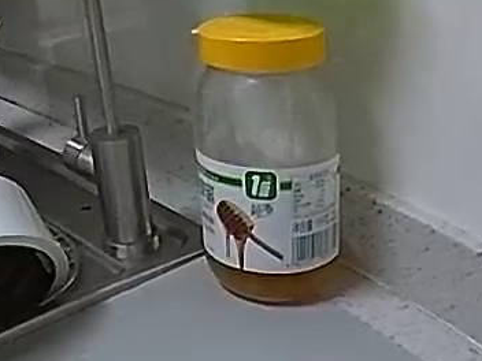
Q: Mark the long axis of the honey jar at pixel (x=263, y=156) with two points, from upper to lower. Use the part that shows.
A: (x=257, y=14) and (x=266, y=299)
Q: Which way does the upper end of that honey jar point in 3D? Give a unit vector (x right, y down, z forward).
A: [-0.02, -0.96, -0.29]
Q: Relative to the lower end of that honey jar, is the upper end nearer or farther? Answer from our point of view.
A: Nearer.
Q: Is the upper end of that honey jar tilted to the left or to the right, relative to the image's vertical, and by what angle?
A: Left by 2 degrees.
